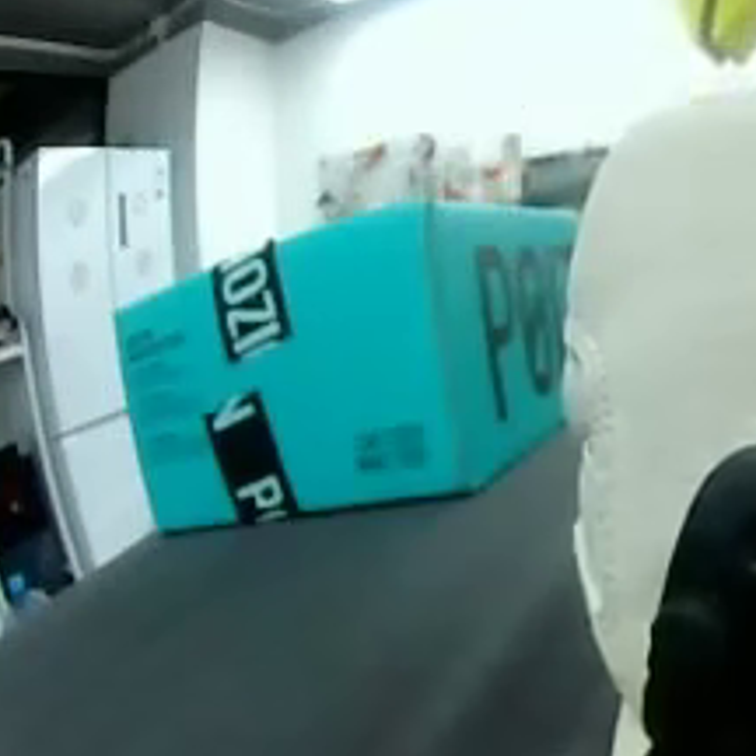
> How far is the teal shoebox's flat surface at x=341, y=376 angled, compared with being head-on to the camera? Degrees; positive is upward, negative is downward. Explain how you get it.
Normal (right, down, forward): (-0.50, 0.19, -0.84)
Result: -13
